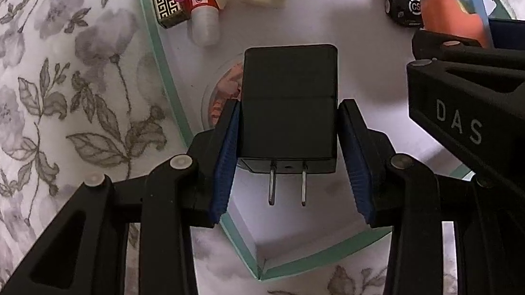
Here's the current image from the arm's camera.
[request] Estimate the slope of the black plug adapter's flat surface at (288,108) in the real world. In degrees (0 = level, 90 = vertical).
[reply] 3°
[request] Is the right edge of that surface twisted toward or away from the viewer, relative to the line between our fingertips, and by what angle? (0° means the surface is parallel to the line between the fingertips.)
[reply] 5° toward
